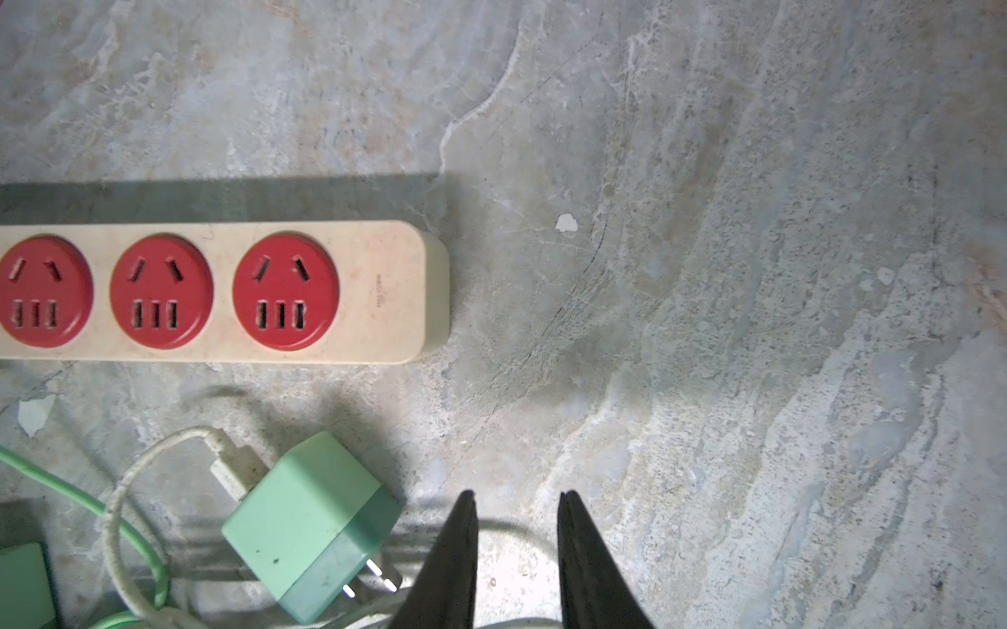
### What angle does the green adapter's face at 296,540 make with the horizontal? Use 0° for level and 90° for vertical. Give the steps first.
Normal (right, down, forward): (-0.10, -0.04, -0.99)
Up: (-0.08, -0.01, -1.00)
Result: 2 deg

